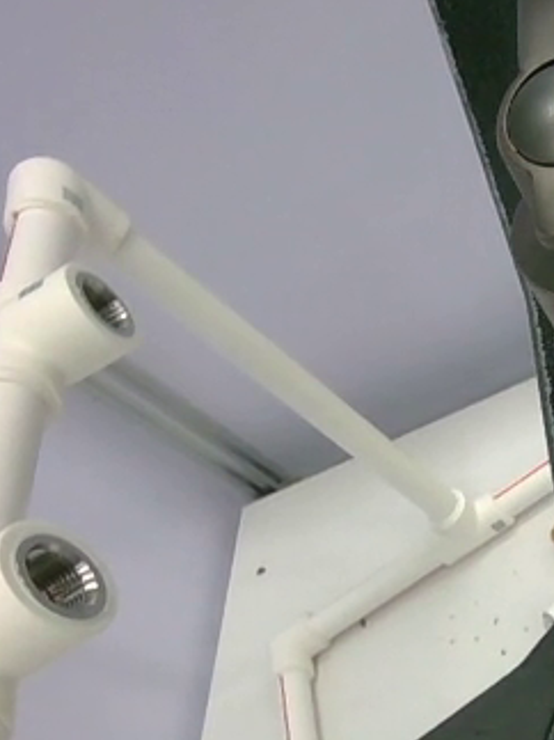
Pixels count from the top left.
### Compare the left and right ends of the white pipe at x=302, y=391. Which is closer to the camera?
the left end

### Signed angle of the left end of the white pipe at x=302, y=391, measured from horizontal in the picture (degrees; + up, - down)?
38

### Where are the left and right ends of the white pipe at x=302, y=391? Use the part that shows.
x=118, y=246 and x=460, y=516

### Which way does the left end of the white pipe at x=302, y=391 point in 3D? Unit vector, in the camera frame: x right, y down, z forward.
x=-0.66, y=-0.55, z=-0.51

